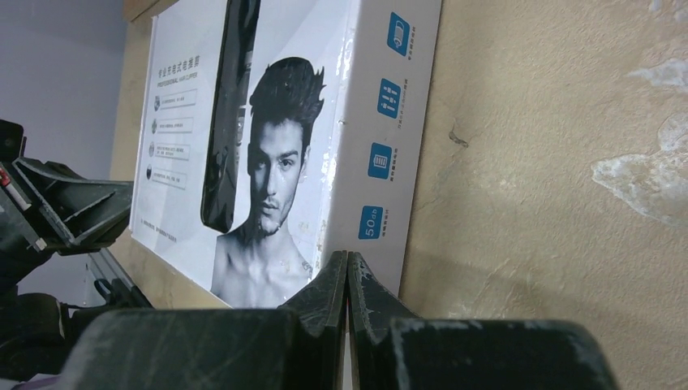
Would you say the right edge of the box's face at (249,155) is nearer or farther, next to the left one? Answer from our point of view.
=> Nearer
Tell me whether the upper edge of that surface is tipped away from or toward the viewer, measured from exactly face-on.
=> Away from the viewer
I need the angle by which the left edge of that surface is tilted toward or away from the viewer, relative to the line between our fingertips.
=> Away from the viewer by 43 degrees
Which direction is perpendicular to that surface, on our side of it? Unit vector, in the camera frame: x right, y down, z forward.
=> x=-0.69, y=-0.09, z=-0.72
